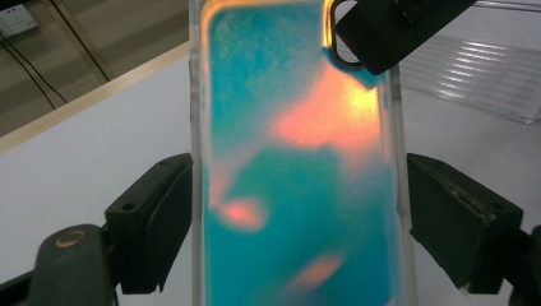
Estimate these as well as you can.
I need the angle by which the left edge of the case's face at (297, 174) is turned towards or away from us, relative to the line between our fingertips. 0 degrees.
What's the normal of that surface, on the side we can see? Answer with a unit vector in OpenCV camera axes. (0.00, -0.17, -0.98)
